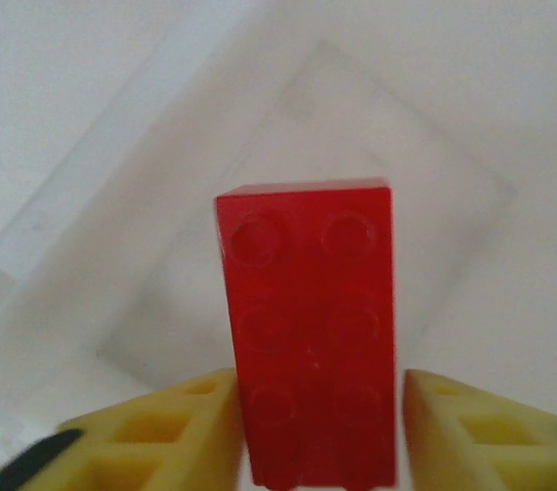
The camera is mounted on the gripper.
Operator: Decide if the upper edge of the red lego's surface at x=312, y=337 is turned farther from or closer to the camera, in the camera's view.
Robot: Closer to the camera
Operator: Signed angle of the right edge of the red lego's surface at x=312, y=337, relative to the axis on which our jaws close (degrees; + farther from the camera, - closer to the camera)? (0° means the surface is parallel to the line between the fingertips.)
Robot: -2
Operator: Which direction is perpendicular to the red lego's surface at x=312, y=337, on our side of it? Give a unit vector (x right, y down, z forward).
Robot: x=-0.14, y=0.21, z=-0.97
